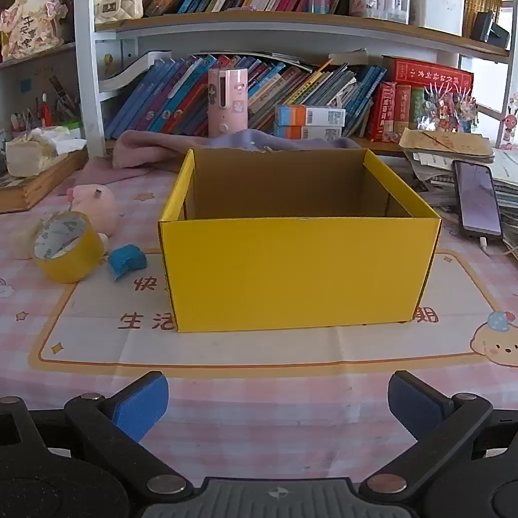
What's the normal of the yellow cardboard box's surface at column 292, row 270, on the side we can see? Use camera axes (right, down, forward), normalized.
[0.07, 0.55, -0.84]
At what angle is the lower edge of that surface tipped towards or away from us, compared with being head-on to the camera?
35 degrees away from us
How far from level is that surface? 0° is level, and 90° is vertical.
90 degrees
